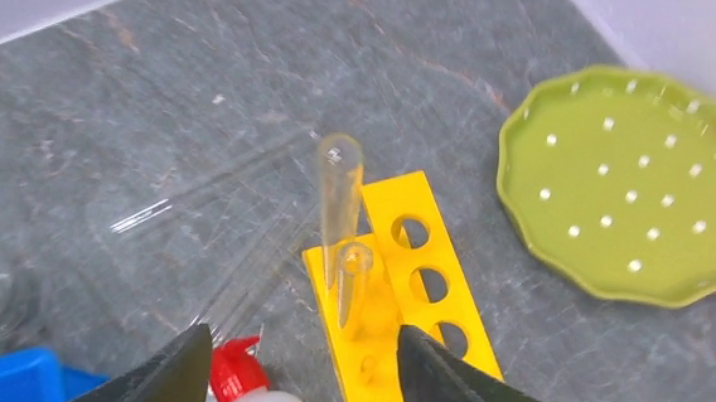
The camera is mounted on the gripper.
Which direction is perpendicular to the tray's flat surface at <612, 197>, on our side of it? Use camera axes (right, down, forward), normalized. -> (0.05, -0.45, -0.89)
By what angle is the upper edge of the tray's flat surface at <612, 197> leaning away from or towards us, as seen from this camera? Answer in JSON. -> {"direction": "away", "degrees": 29}
